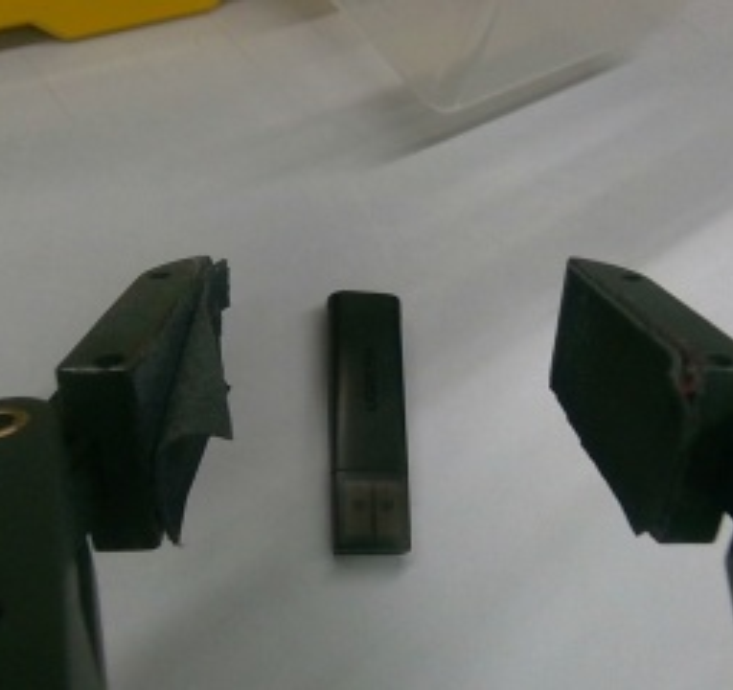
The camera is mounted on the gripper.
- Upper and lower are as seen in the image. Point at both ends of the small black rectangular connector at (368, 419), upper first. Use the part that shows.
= (365, 291) and (372, 554)
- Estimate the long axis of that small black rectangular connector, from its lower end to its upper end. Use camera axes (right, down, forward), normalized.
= [-0.02, -0.89, 0.46]
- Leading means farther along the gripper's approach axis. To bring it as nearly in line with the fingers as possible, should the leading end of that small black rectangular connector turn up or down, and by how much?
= Turn it down by 45°
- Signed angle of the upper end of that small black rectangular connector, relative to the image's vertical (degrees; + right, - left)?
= -1
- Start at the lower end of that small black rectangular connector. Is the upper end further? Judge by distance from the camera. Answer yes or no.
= Yes
